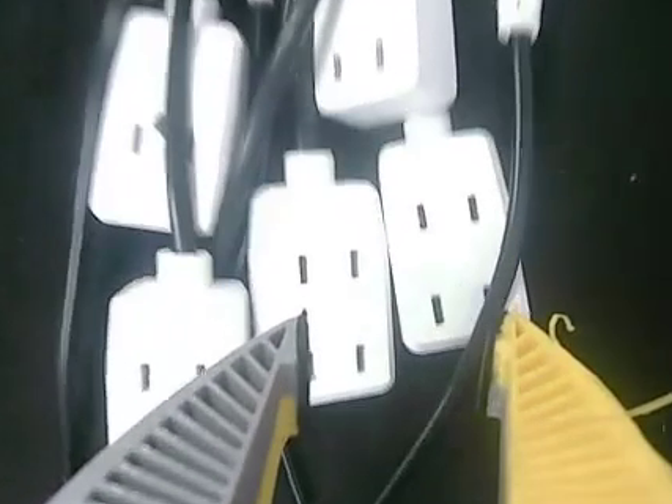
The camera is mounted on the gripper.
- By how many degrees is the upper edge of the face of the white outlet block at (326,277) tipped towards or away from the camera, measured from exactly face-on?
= 3° away from the camera
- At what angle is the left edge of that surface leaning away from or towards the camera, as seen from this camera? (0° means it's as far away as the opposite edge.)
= 1° towards the camera
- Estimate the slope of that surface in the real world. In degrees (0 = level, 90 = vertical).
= 9°
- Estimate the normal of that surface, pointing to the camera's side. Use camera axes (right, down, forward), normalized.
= (0.04, -0.09, -0.99)
